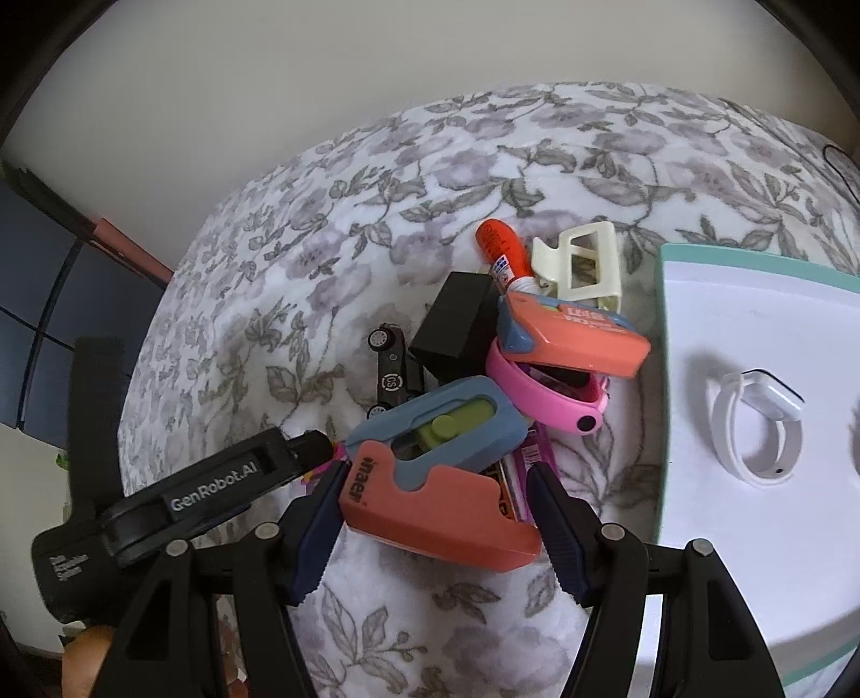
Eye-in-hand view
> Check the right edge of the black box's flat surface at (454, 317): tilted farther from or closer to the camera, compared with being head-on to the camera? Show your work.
Normal (right, down, forward): [-0.36, -0.49, -0.79]
Result: closer to the camera
